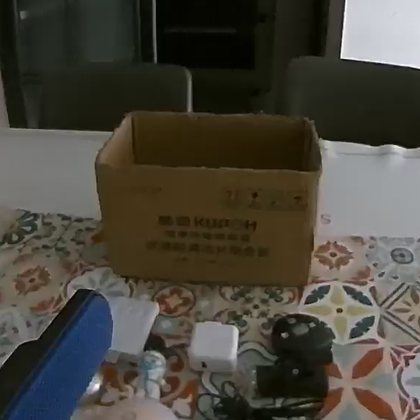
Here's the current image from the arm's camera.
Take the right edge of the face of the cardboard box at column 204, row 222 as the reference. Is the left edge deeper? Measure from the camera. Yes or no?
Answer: Yes.
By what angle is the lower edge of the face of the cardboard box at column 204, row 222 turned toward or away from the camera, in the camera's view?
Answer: Away by 37 deg.
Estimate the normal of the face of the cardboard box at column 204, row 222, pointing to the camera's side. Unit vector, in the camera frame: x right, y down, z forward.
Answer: [-0.16, 0.57, -0.81]
